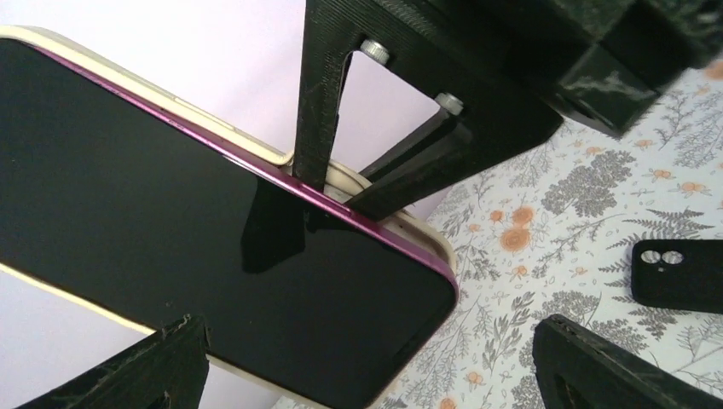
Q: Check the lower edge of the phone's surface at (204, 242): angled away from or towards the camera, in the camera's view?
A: away from the camera
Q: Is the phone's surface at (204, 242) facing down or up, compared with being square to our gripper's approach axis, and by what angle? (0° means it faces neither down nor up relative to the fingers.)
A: up by 1°
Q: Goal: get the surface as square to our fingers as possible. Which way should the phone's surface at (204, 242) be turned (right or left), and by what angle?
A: turn it right by 2°
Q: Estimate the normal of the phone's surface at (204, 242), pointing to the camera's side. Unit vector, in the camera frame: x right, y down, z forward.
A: x=-0.04, y=0.42, z=-0.91
